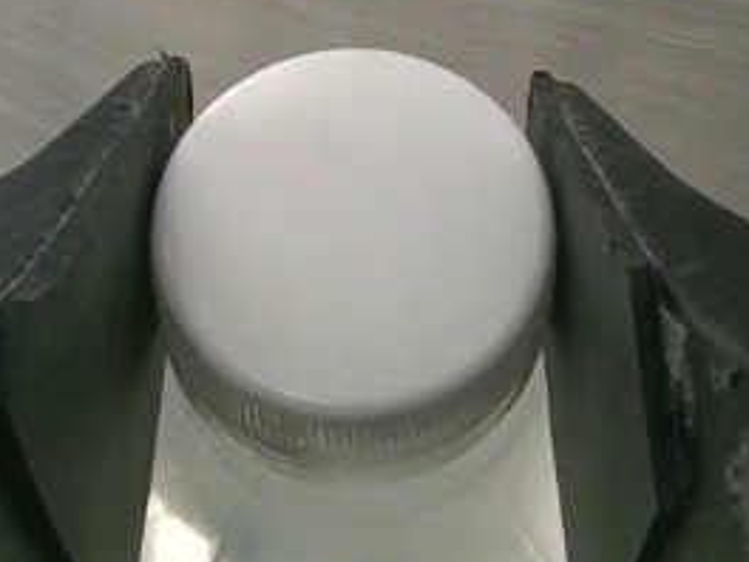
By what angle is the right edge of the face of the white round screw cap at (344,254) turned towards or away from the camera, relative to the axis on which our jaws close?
3 deg towards
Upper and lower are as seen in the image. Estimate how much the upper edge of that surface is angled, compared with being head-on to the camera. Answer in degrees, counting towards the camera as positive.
-22
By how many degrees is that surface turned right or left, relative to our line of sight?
4 deg left
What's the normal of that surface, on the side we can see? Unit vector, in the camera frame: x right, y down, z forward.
x=-0.05, y=-0.35, z=-0.94
